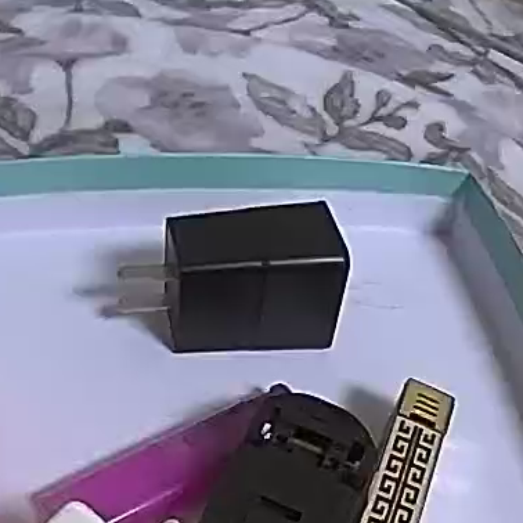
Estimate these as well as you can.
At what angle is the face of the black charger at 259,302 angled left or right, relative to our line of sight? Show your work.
Normal (right, down, forward): (0.16, 0.65, -0.74)
Result: Right by 12 degrees
